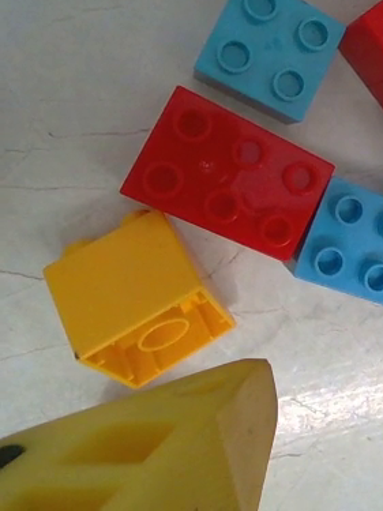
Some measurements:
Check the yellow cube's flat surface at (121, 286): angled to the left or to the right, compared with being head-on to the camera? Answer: to the left
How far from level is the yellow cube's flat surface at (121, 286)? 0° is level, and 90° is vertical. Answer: 43 degrees
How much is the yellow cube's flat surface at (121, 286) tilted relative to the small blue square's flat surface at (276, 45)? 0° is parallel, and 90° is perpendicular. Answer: 44 degrees
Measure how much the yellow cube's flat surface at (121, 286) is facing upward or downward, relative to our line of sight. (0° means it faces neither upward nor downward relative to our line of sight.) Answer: 26 degrees upward
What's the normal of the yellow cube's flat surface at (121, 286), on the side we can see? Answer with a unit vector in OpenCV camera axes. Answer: x=-0.34, y=-0.44, z=-0.83
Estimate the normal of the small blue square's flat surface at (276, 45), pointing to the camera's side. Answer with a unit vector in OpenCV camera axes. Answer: x=0.02, y=0.19, z=-0.98
